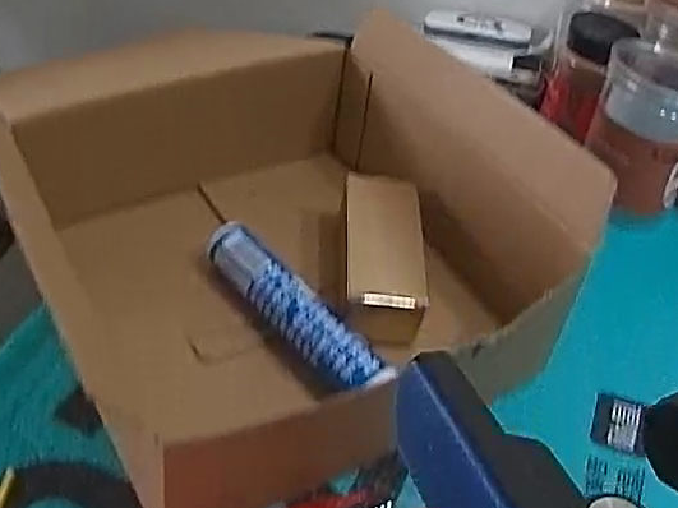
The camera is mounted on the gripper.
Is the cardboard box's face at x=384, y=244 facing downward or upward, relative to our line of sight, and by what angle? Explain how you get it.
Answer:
Normal (right, down, forward): (0.17, -0.69, -0.71)
Result: upward by 45°
